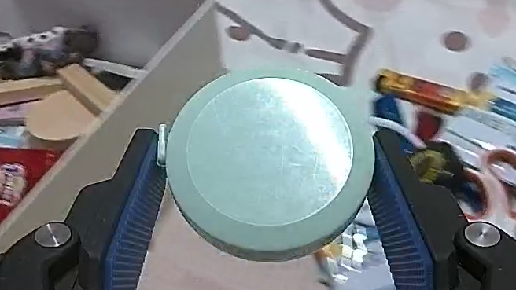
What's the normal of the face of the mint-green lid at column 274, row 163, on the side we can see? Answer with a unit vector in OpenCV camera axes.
(-0.06, -0.42, -0.90)

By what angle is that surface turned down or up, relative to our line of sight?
23° up

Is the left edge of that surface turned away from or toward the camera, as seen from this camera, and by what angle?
2° away

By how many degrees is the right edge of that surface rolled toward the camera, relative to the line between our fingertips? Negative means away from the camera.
3

